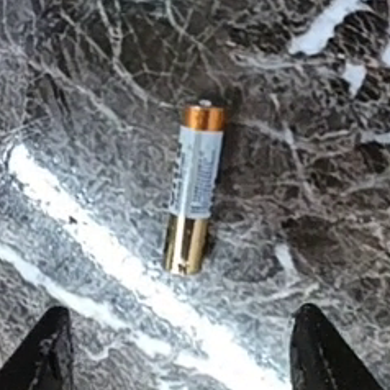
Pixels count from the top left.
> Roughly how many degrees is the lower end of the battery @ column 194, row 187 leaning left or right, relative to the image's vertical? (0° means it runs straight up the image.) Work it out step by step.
Ends: lower column 180, row 274; upper column 207, row 100
Result: Left by 9 deg
